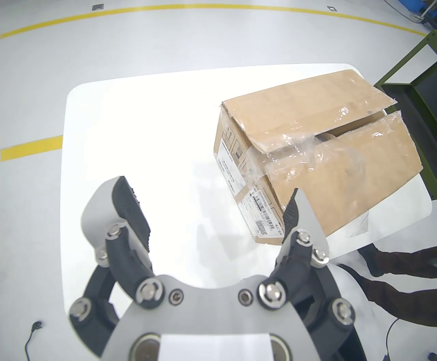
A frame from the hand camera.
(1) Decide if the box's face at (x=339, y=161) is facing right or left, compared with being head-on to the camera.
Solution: right
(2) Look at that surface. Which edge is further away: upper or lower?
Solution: upper
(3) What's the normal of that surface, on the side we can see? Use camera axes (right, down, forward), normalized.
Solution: x=0.18, y=-0.25, z=-0.95
